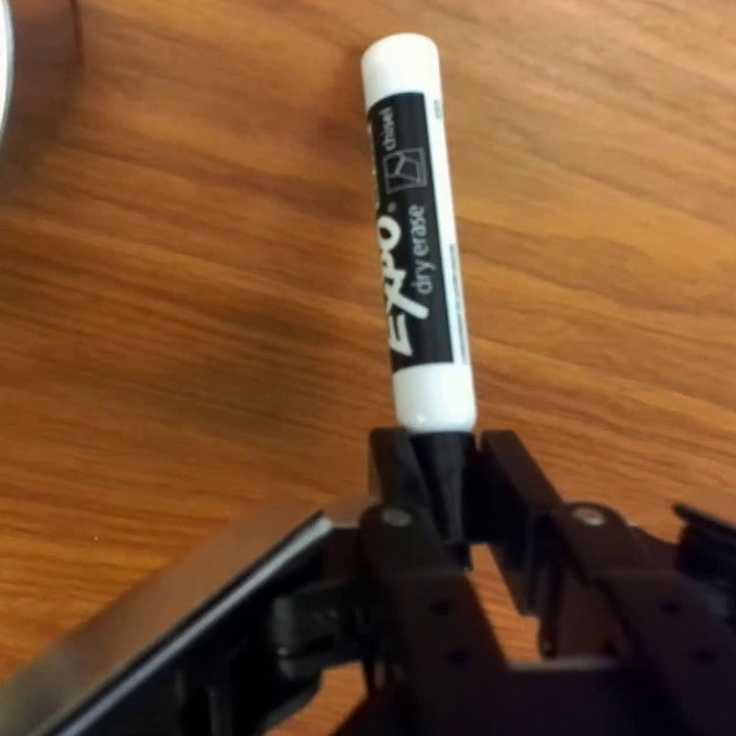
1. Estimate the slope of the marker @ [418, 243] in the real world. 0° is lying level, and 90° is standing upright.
35°
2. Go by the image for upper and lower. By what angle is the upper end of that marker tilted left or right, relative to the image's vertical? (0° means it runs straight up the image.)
left by 5°
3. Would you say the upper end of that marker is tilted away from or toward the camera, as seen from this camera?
away from the camera
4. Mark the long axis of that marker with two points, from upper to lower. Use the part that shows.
[399, 34] and [435, 434]
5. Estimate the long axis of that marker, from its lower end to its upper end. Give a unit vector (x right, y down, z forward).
x=-0.07, y=-0.97, z=0.24
